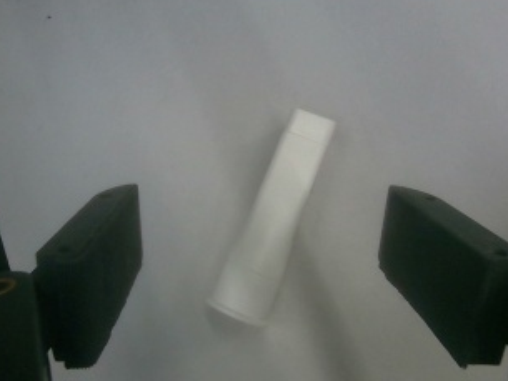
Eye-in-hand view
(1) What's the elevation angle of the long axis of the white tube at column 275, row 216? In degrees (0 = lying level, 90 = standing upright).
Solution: 2°
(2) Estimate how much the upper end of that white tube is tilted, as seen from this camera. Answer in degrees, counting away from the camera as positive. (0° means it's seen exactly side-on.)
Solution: 9
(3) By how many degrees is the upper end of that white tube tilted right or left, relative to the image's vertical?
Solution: right by 20°
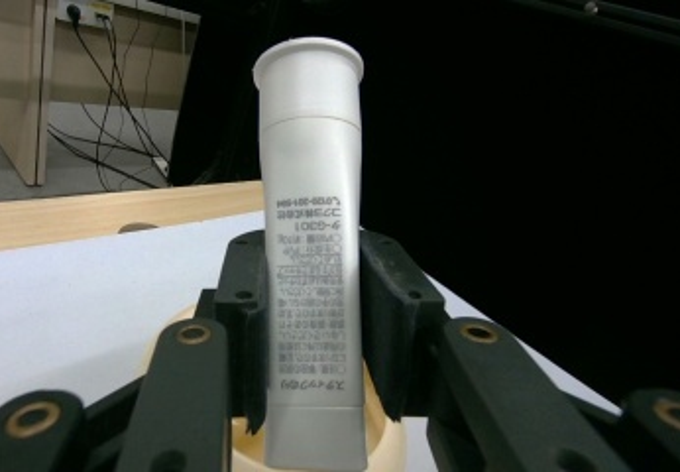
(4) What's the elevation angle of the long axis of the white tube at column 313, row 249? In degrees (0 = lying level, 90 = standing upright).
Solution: 46°
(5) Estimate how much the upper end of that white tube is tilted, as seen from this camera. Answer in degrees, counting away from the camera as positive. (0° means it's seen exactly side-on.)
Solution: 11
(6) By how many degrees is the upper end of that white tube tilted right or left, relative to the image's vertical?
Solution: left by 1°
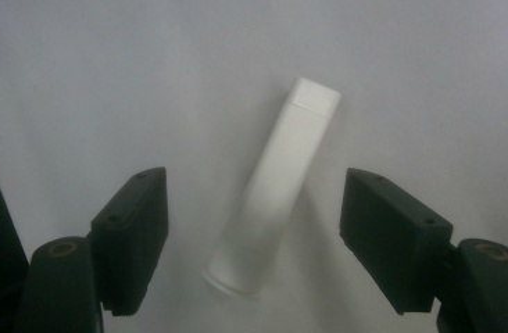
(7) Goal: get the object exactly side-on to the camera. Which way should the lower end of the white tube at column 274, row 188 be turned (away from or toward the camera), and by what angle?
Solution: turn it away from the camera by 2°
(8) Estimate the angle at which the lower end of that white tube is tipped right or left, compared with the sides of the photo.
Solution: left by 24°
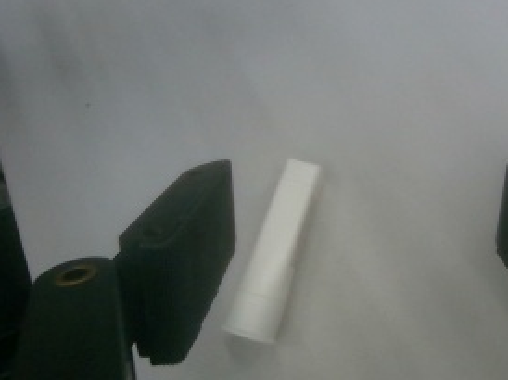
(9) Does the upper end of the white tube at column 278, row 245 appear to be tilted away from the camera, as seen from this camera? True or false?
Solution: true
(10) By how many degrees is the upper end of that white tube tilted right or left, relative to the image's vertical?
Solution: right by 17°
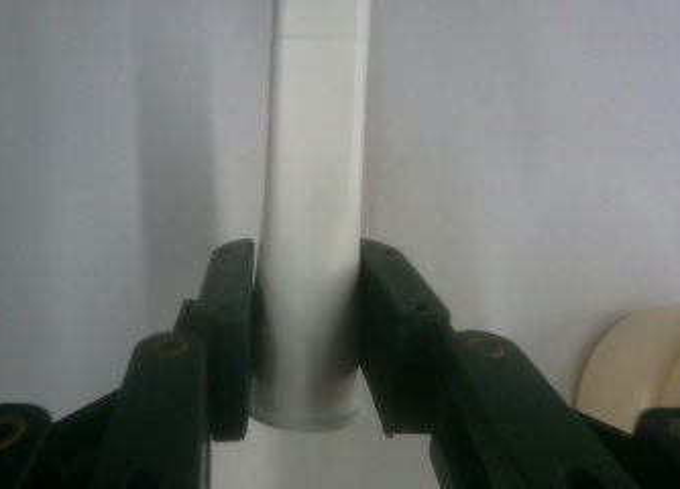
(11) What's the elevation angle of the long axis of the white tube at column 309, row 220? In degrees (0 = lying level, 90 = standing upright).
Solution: 5°
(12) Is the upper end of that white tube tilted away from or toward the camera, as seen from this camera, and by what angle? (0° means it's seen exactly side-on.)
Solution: away by 4°
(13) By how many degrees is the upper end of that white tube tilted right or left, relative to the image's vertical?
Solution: right by 4°
